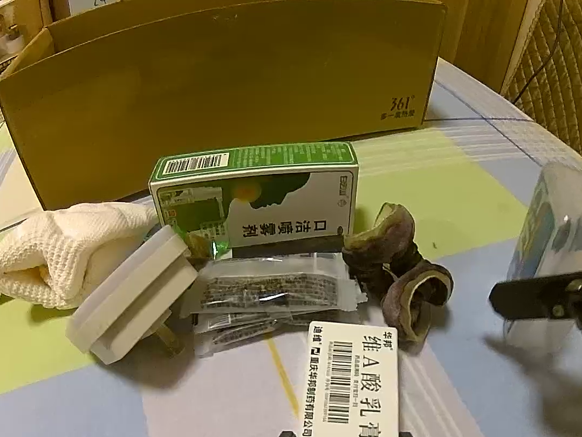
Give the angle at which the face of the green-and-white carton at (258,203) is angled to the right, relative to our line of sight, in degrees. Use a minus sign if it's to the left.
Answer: 0
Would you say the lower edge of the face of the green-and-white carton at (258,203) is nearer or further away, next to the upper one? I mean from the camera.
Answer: Further away
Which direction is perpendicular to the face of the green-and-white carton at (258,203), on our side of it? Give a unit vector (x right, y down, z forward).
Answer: (0.06, 0.58, -0.82)
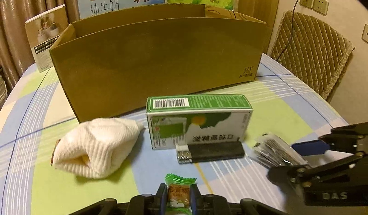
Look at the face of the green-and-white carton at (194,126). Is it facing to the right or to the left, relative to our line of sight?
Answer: Right
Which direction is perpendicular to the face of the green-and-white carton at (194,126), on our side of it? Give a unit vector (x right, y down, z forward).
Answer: (0.13, 0.56, -0.82)
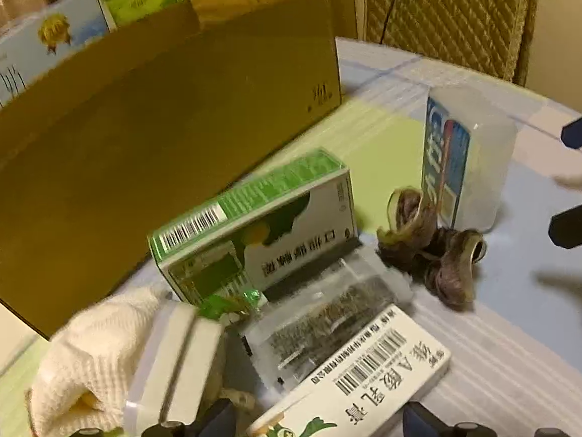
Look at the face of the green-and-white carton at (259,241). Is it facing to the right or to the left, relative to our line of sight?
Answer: Right
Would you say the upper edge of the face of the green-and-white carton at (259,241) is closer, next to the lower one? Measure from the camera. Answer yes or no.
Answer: Yes
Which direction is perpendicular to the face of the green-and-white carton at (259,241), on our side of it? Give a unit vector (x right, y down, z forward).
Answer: (0.45, 0.49, -0.75)
